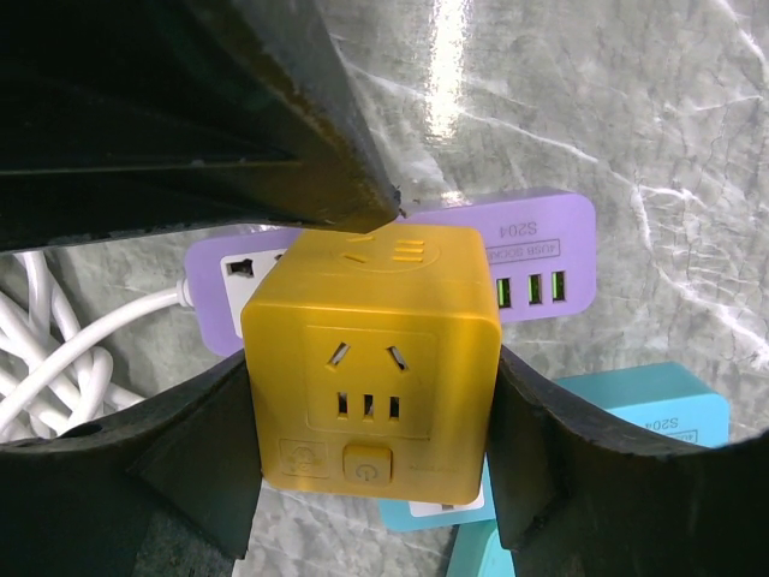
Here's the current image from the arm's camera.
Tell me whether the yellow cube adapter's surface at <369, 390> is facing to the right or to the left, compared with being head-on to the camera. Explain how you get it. Normal (right, down, forward): (-0.11, 0.40, -0.91)
Result: left
